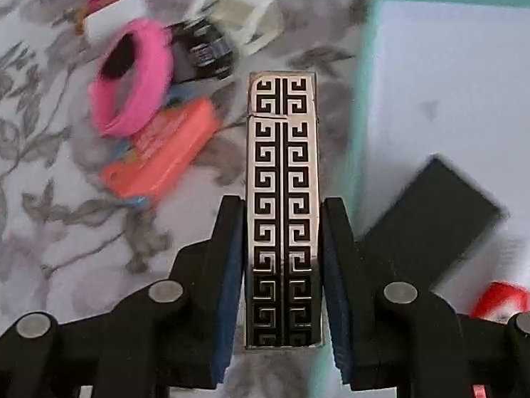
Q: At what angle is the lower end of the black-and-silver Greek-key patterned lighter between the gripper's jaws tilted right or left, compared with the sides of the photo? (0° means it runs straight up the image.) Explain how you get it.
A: Ends: lower (278, 349); upper (284, 71)
Result: left by 1 degree
